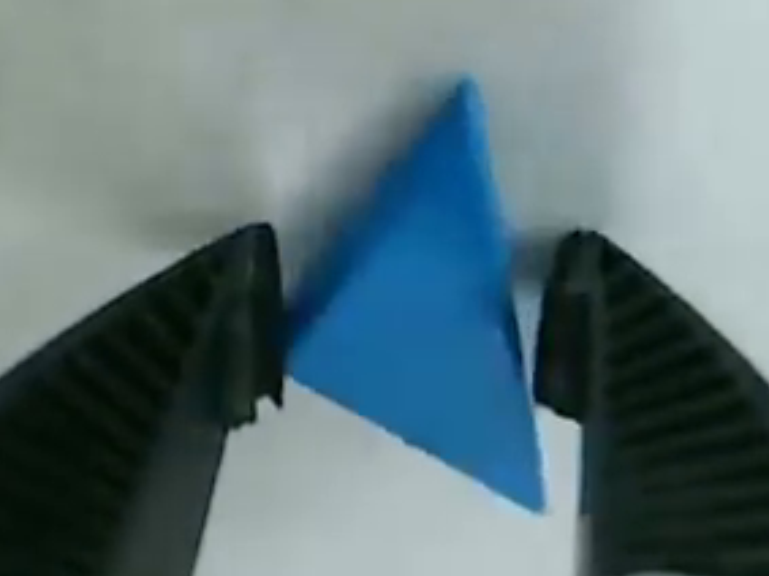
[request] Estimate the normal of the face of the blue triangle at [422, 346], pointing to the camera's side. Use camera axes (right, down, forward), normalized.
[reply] (0.01, 0.46, -0.89)
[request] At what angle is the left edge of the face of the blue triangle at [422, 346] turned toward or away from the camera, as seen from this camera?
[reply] 2° toward.
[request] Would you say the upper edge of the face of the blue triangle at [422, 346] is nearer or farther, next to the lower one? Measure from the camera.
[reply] Nearer.
